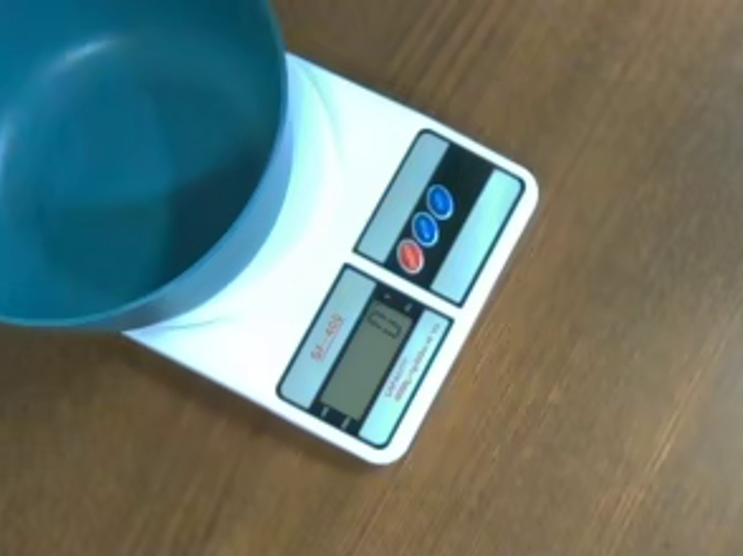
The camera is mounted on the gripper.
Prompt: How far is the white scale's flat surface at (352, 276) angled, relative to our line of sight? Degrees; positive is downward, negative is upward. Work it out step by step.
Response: Normal (right, down, forward): x=-0.06, y=-0.30, z=-0.95
Result: -17

